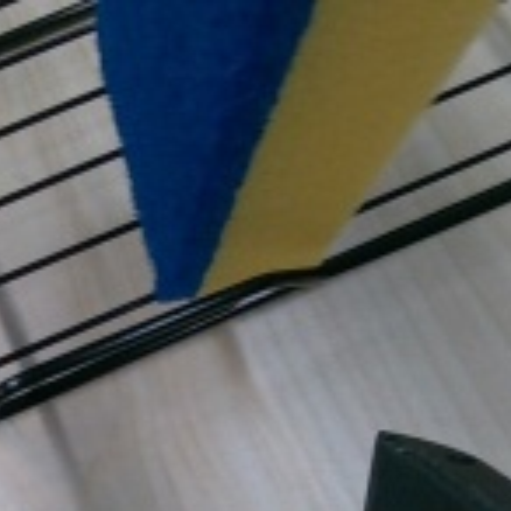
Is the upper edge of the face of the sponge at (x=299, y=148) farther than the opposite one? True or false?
False.
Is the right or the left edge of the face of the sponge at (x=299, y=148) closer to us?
Left.
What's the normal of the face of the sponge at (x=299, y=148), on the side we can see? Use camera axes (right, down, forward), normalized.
x=0.23, y=0.88, z=-0.42
